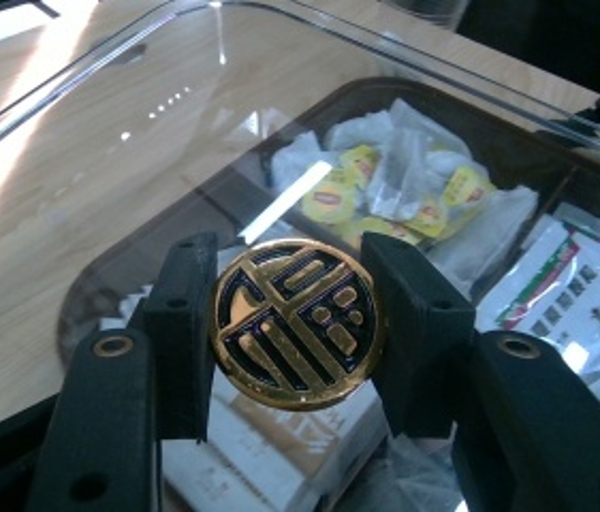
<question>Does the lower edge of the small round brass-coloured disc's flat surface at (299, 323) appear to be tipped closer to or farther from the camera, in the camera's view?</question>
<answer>Closer.</answer>
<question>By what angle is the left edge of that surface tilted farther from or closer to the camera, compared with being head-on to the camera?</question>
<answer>1° closer.</answer>
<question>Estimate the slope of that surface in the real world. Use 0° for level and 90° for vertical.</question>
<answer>10°.</answer>
